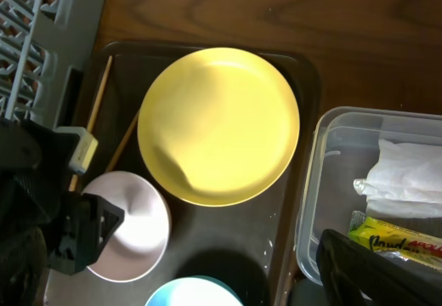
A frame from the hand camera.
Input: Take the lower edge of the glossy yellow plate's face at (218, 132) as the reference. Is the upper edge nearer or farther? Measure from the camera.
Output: farther
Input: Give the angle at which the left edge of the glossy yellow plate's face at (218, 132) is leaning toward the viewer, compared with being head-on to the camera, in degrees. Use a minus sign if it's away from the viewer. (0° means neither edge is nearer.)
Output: -8
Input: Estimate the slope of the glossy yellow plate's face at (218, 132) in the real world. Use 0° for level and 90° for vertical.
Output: 1 deg
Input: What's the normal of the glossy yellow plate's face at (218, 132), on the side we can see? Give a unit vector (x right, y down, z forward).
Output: x=-0.12, y=-0.13, z=-0.98
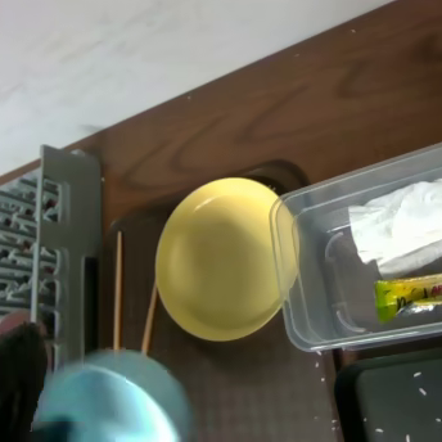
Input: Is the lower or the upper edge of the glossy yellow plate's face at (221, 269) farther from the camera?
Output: upper
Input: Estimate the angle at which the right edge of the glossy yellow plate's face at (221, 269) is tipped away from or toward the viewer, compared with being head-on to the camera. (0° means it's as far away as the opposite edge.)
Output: 31 deg toward
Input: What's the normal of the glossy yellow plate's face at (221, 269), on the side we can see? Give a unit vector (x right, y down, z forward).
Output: x=-0.50, y=-0.25, z=-0.83
